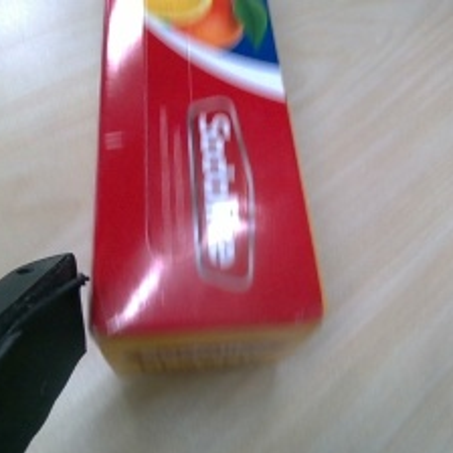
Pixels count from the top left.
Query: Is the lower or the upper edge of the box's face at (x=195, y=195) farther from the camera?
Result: Upper
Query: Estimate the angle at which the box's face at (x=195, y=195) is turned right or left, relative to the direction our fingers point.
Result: 9 deg right
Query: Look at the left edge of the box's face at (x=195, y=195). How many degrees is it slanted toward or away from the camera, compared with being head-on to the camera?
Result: 2 deg toward
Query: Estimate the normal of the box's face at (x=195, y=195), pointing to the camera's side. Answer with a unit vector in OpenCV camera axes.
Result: x=0.09, y=-0.46, z=-0.88
